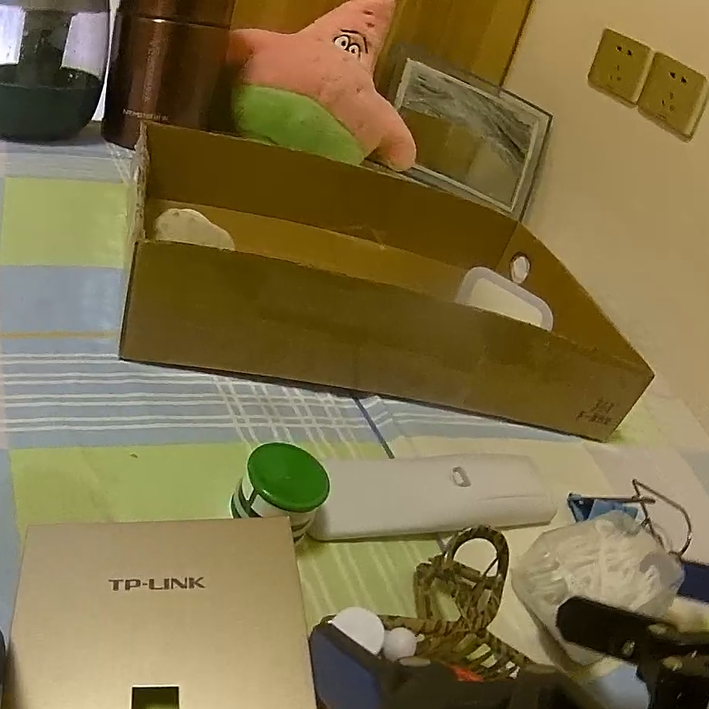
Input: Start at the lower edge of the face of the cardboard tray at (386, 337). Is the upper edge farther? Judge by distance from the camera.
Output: Nope.
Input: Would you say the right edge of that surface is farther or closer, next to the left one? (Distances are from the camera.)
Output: Farther.
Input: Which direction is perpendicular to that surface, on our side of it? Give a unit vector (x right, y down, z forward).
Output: x=0.25, y=0.62, z=-0.74
